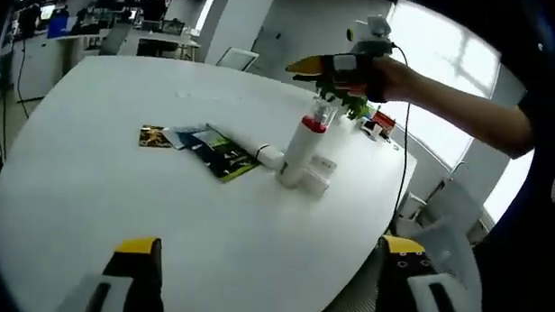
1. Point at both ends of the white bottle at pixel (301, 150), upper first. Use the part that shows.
(318, 115) and (283, 185)
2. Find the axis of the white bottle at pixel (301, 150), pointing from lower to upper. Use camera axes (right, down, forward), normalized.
[0.36, -0.81, -0.46]
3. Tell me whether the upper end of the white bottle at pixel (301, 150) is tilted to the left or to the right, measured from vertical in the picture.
Right.
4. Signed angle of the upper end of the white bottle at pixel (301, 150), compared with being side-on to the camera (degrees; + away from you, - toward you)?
-24
